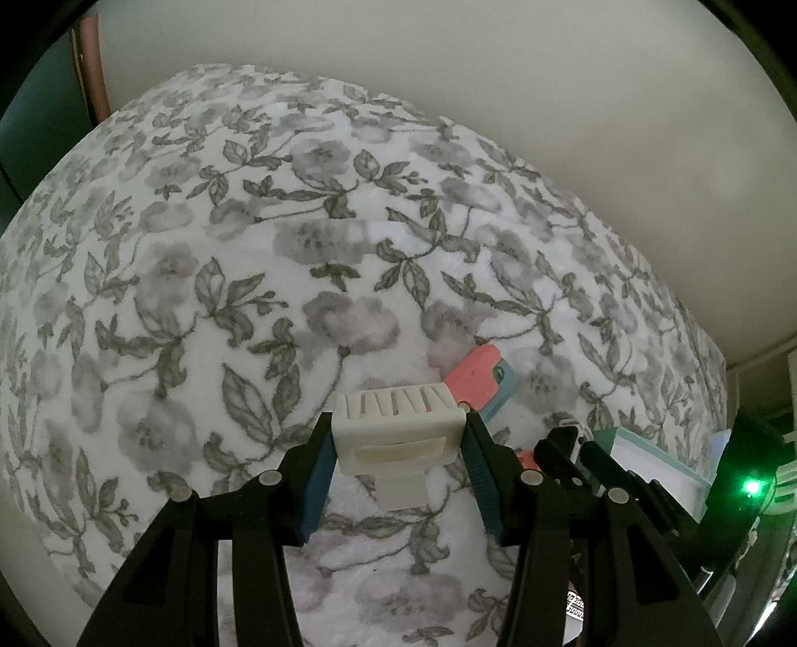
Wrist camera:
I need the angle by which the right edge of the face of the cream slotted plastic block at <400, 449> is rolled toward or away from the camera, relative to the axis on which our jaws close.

7 deg away from the camera.

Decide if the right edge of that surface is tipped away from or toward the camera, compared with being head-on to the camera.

Away from the camera.

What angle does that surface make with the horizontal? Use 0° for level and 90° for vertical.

47 deg.

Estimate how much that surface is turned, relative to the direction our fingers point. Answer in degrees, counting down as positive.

13

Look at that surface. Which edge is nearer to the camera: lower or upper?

The upper edge.

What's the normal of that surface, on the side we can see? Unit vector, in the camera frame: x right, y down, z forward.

x=0.14, y=0.42, z=-0.90

